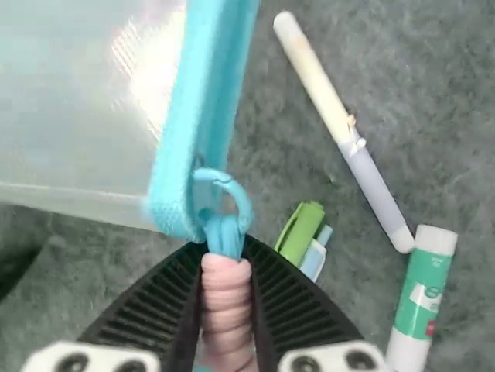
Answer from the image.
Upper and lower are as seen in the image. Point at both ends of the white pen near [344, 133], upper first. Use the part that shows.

[278, 14] and [409, 251]

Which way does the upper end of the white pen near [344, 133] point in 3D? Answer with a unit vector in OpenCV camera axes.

x=-0.51, y=-0.85, z=-0.09

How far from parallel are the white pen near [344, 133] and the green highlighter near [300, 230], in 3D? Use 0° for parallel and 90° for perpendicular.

59 degrees

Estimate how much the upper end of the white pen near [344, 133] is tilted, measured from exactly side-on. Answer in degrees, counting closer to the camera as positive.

7

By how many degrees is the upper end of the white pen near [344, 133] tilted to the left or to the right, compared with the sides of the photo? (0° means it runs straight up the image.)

Left by 29 degrees

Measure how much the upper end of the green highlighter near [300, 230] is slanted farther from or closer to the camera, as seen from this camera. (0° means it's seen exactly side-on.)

Closer by 4 degrees

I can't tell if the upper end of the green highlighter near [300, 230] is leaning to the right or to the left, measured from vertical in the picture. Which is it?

Right

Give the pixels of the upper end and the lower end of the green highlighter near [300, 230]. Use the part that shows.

[315, 202] and [285, 259]

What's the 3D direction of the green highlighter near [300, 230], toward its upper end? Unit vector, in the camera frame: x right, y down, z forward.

x=0.46, y=-0.89, z=-0.02

